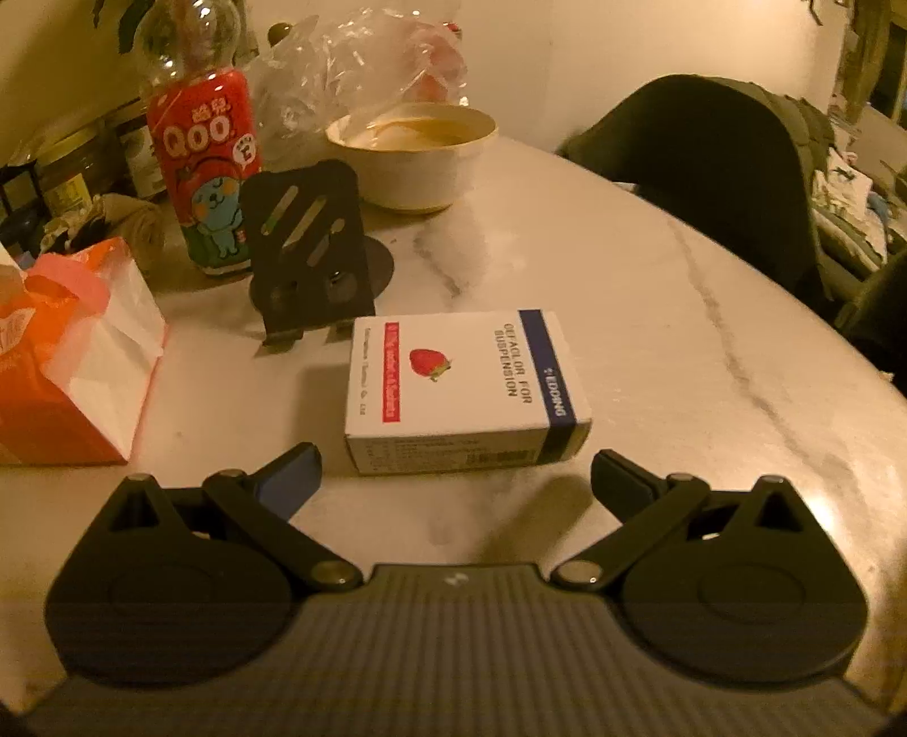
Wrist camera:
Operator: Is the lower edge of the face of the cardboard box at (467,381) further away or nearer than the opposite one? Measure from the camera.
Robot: nearer
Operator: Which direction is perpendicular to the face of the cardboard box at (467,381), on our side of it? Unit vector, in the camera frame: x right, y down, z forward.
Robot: [0.03, -0.65, -0.76]
